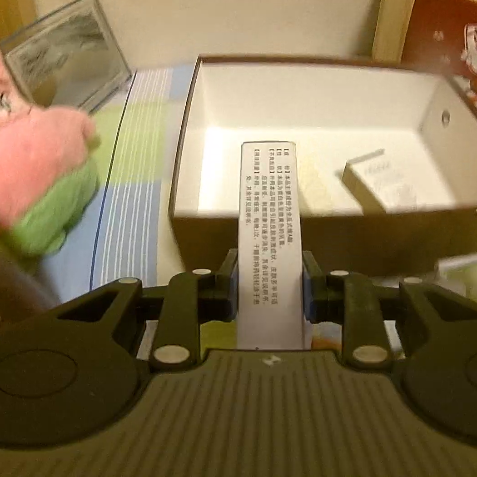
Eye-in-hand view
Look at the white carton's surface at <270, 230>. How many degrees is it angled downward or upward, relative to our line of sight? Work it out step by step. Normal (right, down, forward): [-0.10, -0.31, -0.94]
Result: 20° up.
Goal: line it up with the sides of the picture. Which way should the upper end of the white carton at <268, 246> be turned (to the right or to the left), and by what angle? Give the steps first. Ends: upper <267, 141>; lower <269, 350>
Result: 0°.
